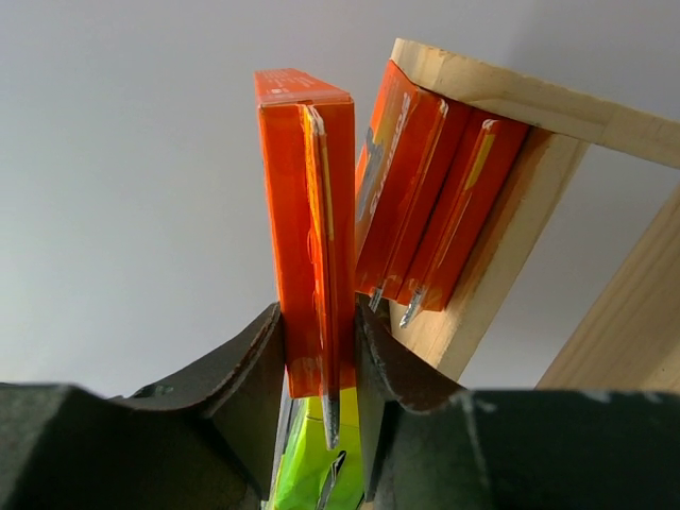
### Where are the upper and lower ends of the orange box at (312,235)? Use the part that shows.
(307,69) and (318,395)

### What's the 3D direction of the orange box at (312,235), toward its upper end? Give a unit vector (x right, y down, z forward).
x=0.00, y=-0.90, z=-0.44

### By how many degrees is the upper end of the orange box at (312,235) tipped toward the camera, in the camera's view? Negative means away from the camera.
27

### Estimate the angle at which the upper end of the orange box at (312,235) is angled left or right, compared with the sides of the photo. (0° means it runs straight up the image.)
left by 2°

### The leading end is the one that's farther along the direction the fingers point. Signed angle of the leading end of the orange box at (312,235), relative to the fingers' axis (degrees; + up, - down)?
66

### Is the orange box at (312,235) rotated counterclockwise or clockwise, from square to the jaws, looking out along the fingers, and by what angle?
0°

